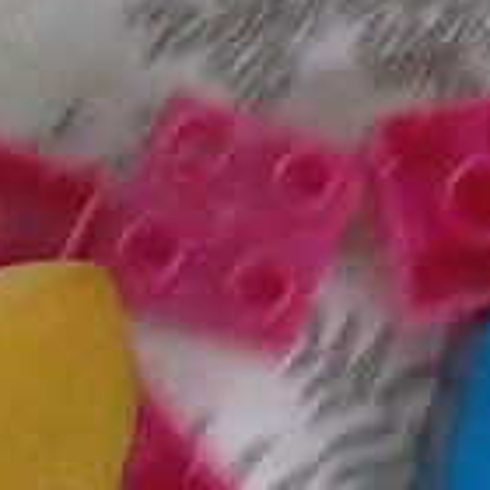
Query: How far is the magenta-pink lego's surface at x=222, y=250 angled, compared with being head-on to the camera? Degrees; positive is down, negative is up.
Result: -9
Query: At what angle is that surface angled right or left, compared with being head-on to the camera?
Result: right by 1°
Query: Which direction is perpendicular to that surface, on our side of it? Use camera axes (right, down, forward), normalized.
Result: (0.04, -0.16, -0.99)
